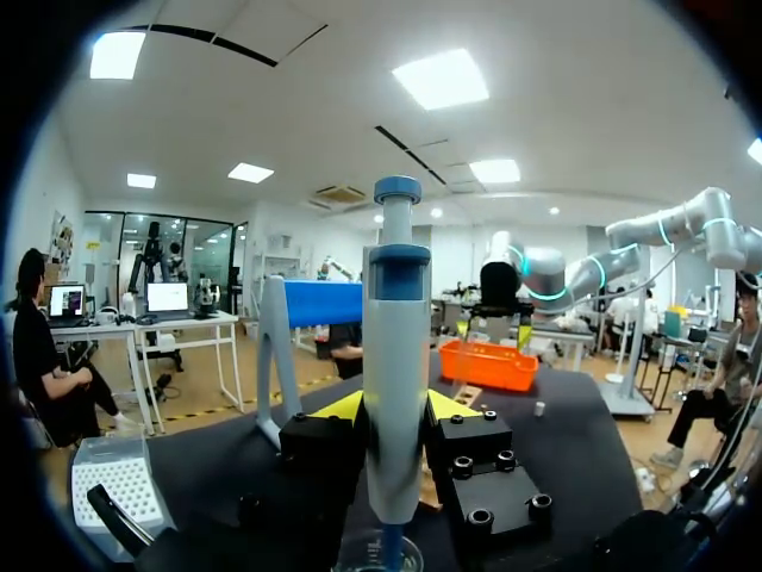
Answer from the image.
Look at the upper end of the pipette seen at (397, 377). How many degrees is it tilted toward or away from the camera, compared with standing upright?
Away from the camera by 4°.
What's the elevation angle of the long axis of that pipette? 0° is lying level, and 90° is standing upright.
85°.
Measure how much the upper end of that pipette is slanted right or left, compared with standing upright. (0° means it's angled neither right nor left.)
Left by 3°.
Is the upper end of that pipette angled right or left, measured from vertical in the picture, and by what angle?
0°.
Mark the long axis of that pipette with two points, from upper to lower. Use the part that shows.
(397, 176) and (394, 571)
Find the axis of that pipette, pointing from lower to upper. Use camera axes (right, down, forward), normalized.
[0.01, -1.00, 0.06]
